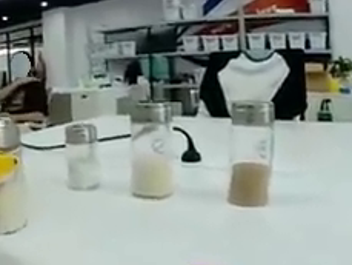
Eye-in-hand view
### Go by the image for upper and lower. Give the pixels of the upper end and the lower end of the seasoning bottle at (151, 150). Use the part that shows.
(150, 102) and (151, 198)

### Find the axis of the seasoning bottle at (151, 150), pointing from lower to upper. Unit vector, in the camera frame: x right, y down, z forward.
[-0.01, -0.99, -0.17]

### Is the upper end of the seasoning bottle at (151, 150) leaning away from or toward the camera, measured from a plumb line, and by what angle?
0 deg

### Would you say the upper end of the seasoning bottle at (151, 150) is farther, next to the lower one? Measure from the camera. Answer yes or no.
No

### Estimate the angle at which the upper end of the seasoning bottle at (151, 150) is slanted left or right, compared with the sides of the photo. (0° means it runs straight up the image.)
Left by 1 deg

